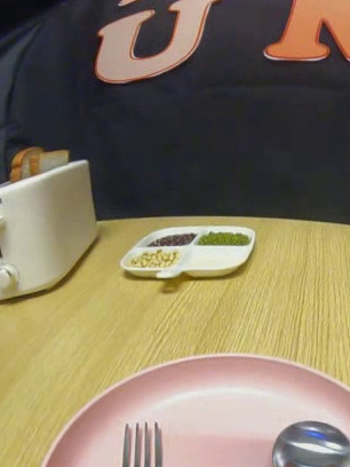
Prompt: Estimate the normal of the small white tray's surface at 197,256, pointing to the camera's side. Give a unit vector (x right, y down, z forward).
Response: (-0.10, -0.94, -0.32)

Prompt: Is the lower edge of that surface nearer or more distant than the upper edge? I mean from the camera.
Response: Nearer.

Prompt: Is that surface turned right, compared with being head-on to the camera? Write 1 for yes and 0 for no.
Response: 0

